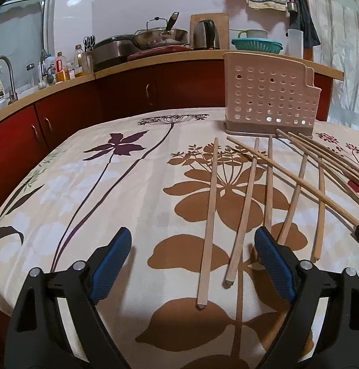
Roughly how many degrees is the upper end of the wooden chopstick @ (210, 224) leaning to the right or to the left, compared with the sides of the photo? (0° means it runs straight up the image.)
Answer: 5° right
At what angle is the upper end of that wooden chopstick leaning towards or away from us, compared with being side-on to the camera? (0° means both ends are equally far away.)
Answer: 52° away
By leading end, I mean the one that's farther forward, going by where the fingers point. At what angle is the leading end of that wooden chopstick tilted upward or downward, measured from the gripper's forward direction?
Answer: 23° up
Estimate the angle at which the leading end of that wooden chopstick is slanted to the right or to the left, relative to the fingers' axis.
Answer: 9° right
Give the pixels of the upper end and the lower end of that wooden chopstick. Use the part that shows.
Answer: (216, 137) and (200, 309)
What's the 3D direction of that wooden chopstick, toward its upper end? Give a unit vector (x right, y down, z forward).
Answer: [0.20, -0.62, 0.76]
